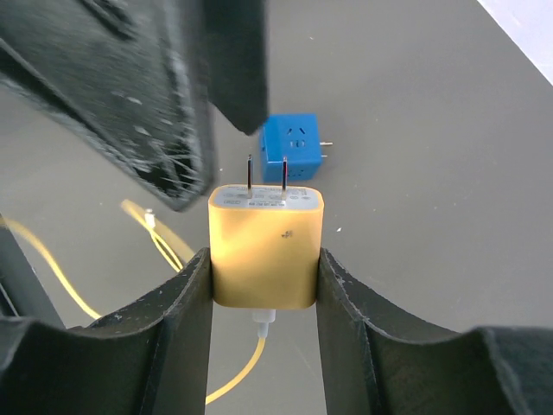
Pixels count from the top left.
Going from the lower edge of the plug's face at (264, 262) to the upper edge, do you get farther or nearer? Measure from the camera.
nearer
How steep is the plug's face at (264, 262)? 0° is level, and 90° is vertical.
35 degrees
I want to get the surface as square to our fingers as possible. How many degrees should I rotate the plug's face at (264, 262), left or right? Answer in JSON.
{"turn": "none", "degrees": 0}
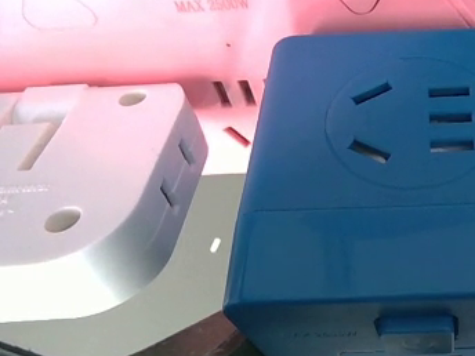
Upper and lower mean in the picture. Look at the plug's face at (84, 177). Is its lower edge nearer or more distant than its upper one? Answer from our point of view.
nearer
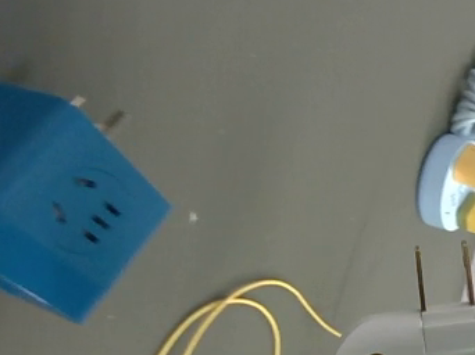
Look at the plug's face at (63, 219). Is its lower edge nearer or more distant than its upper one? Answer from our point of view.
more distant
